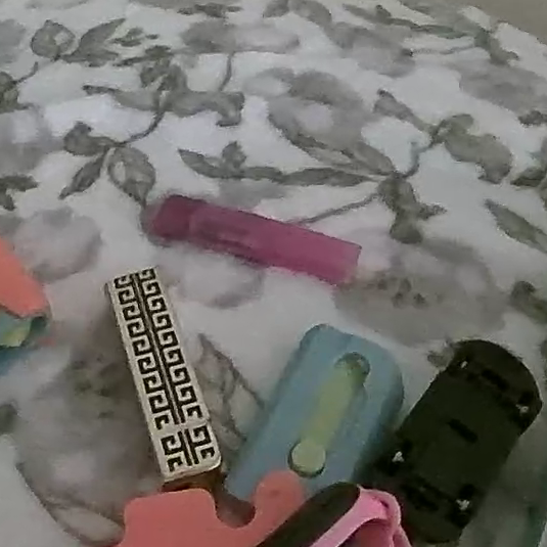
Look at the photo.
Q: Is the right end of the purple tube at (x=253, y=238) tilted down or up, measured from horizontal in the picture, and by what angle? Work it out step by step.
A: Ends: right (x=357, y=268); left (x=147, y=212)
Result: down by 15°
